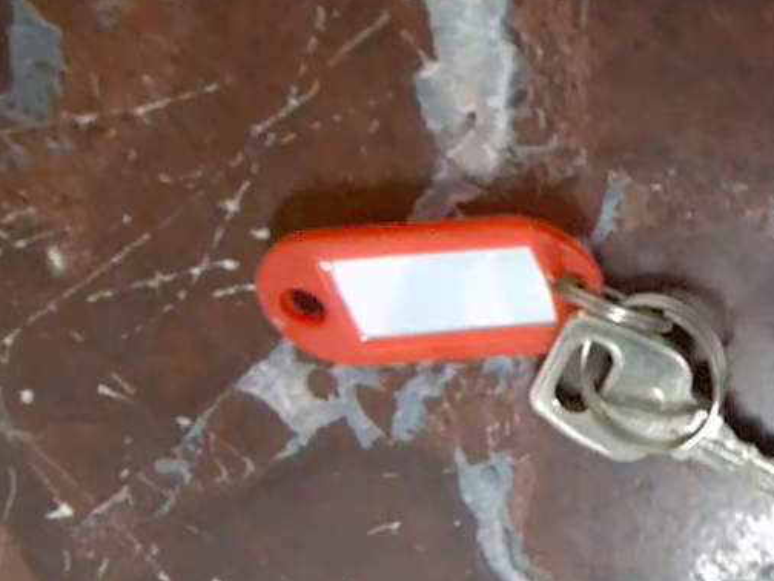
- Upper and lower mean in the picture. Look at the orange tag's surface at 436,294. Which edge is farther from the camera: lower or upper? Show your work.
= Normal (right, down, forward): x=-0.40, y=0.47, z=-0.78
Result: lower
